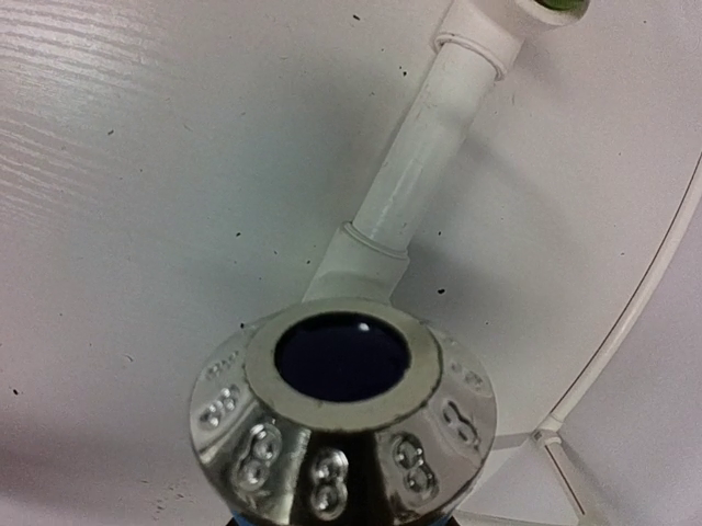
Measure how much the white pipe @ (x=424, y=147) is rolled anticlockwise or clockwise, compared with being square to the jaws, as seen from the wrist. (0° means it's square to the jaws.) clockwise by 26°
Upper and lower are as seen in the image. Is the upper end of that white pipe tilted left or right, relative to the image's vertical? right
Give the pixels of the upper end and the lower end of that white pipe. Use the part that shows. (x=472, y=51) and (x=376, y=243)
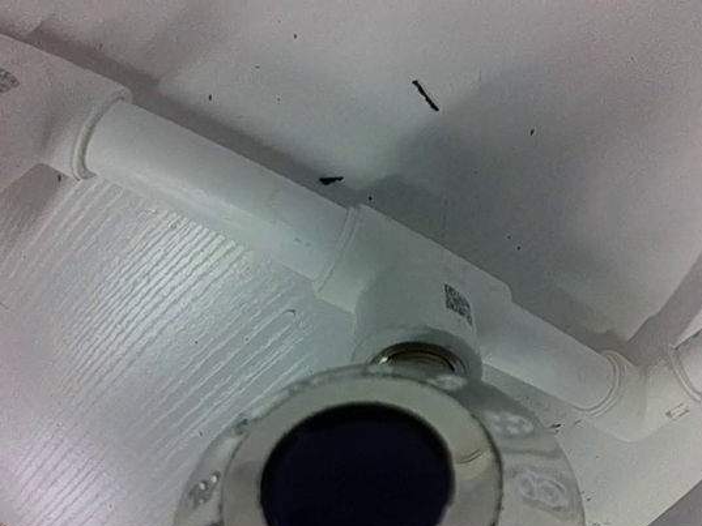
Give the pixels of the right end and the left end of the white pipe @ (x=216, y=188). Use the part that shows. (x=336, y=250) and (x=95, y=126)
